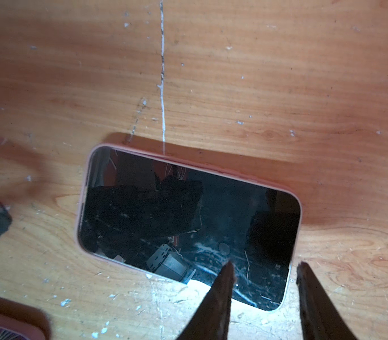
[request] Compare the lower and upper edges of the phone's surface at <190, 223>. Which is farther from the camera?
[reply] Lower
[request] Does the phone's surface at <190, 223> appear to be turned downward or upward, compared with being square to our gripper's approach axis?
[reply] Up
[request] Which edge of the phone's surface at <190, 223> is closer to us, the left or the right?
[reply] Right
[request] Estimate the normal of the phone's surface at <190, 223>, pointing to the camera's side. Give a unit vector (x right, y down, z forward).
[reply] [-0.40, 0.07, -0.91]
